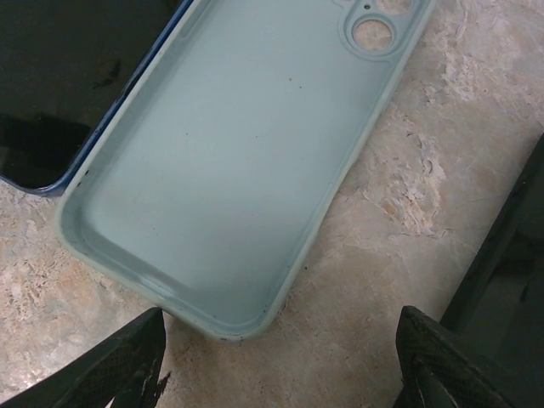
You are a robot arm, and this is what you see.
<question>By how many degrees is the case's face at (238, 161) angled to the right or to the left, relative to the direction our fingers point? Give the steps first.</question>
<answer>Normal (right, down, forward): [-0.01, -0.20, -0.98]
Fingers: [0.02, -0.44, 0.90]
Result: Right by 1°</answer>
